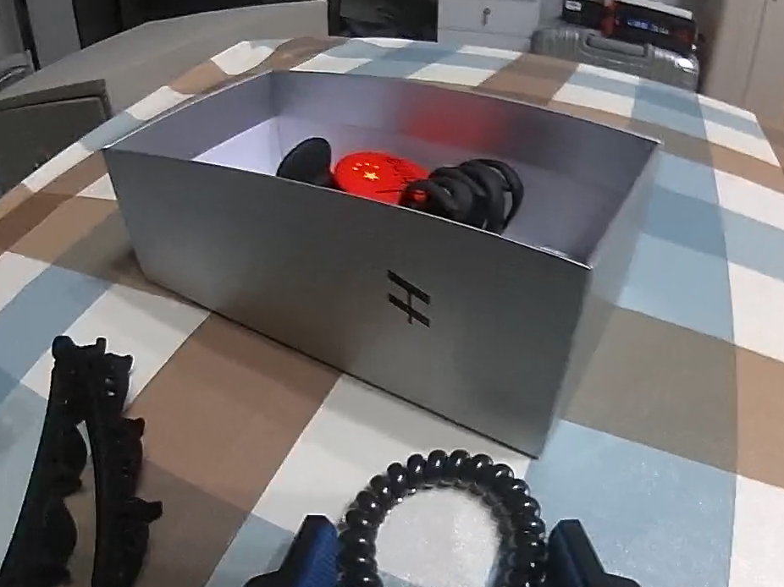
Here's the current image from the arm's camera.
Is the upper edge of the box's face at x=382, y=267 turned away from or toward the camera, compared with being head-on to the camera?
Toward the camera
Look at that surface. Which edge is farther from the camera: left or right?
The left edge
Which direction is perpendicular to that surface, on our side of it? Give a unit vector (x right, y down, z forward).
[-0.55, 0.53, -0.65]
